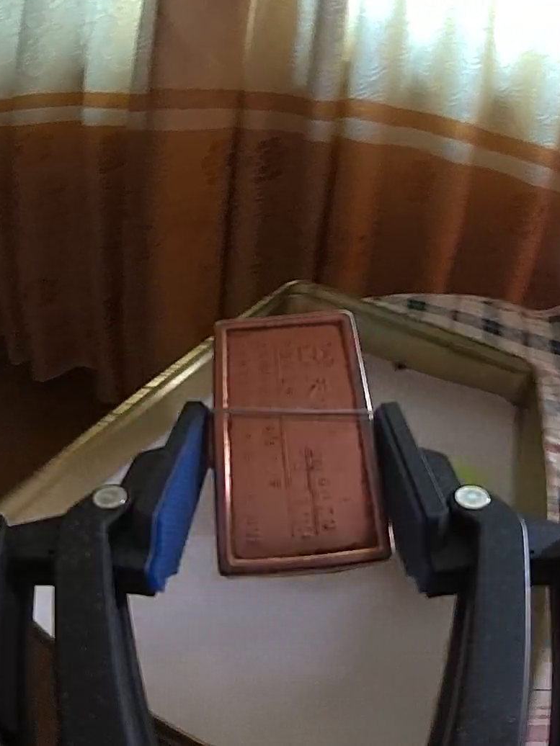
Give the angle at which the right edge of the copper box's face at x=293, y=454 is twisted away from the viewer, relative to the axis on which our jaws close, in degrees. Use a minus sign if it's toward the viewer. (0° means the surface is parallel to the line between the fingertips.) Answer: -1
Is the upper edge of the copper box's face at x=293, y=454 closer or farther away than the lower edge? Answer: farther away
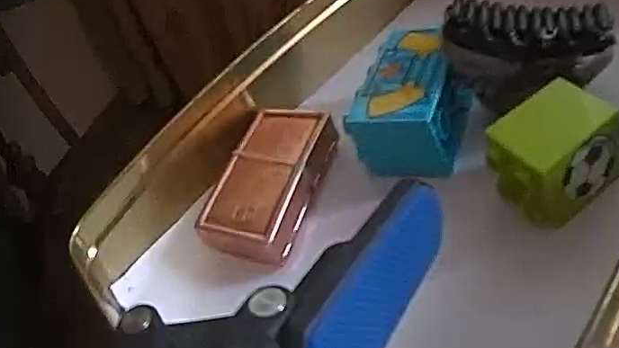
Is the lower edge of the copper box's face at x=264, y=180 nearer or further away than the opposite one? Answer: nearer
